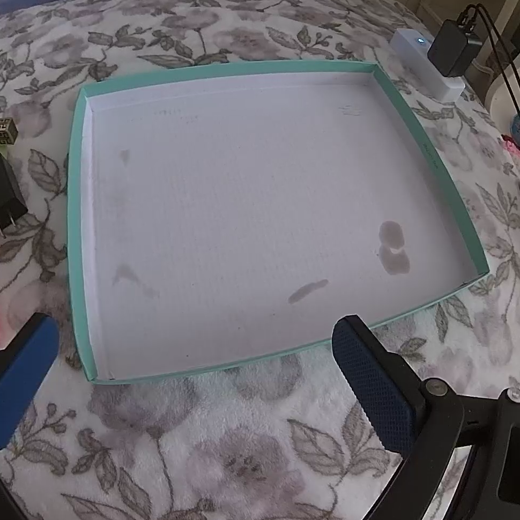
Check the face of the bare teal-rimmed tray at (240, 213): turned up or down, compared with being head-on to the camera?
Up
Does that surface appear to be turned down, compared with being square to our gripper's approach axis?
No
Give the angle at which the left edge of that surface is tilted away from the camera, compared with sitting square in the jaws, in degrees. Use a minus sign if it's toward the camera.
1
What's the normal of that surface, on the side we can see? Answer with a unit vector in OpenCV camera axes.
(0.17, -0.32, -0.93)
